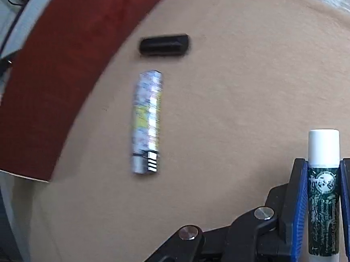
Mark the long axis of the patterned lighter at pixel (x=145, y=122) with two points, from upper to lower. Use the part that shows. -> (x=151, y=69) and (x=144, y=174)
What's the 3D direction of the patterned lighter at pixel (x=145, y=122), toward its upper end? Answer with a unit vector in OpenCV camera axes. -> (0.05, -0.97, 0.23)
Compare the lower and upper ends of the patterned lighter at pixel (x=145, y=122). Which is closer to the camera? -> lower
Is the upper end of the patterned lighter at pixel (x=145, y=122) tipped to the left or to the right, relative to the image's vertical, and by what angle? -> 4 degrees right
